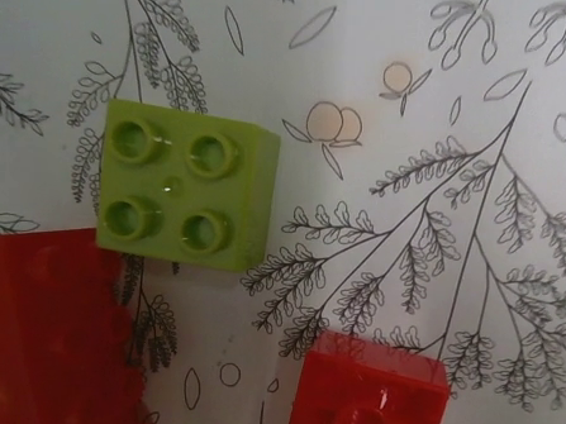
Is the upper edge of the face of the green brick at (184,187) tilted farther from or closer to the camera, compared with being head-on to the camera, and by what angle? 2° closer.
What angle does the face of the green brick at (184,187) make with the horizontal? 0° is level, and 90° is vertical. 2°.
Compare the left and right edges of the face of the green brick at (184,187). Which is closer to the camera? Right.
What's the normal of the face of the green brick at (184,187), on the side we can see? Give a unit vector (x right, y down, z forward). x=-0.24, y=0.06, z=-0.97
